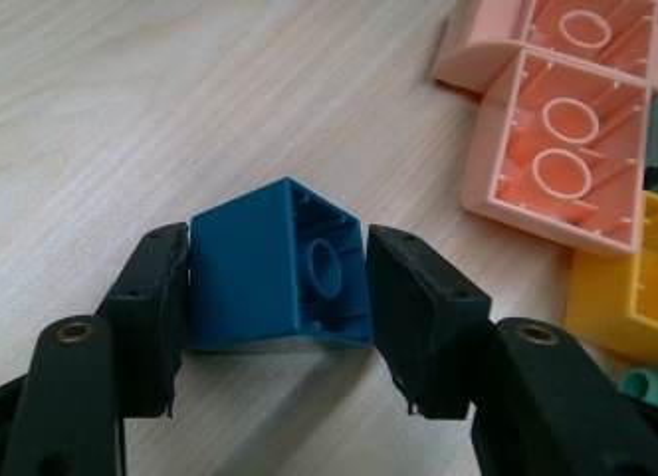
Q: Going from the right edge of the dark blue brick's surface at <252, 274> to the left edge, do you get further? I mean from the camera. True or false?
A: true
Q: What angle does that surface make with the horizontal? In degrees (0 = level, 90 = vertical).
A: 41°
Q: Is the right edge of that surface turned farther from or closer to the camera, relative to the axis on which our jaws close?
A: closer to the camera
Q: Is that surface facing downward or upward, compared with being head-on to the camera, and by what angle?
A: 16° upward
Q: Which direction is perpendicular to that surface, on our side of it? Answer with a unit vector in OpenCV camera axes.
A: [-0.49, -0.27, -0.83]
